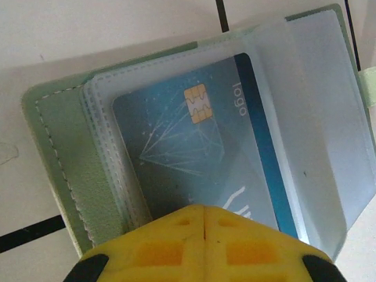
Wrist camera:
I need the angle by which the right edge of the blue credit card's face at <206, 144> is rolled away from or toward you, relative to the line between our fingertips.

away from me by 35 deg

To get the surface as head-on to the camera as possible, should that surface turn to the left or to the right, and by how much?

turn it to the left by 37 deg

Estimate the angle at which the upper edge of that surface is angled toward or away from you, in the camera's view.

toward me by 1 deg

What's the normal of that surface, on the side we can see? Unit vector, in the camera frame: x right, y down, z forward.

x=0.55, y=0.01, z=-0.83

